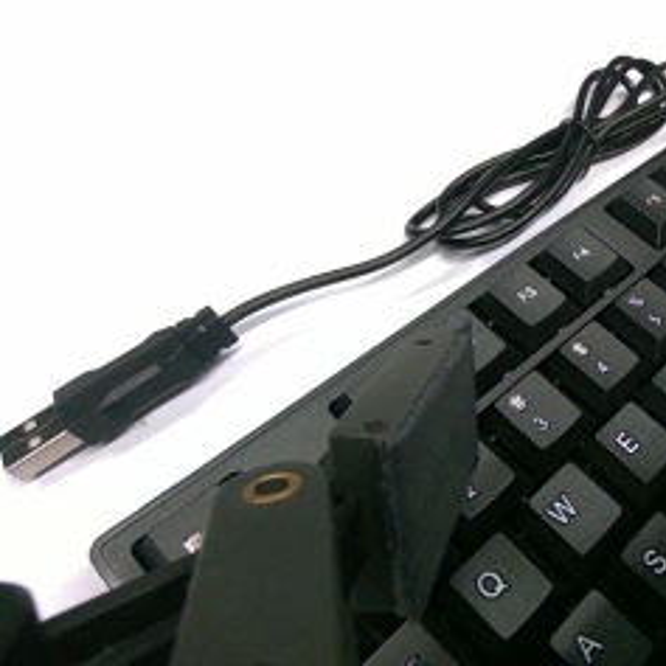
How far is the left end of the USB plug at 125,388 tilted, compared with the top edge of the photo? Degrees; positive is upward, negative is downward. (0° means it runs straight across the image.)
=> -32
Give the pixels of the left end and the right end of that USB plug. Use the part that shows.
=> 1,466 and 224,324
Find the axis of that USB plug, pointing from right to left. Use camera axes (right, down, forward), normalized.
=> [-0.79, 0.60, -0.13]
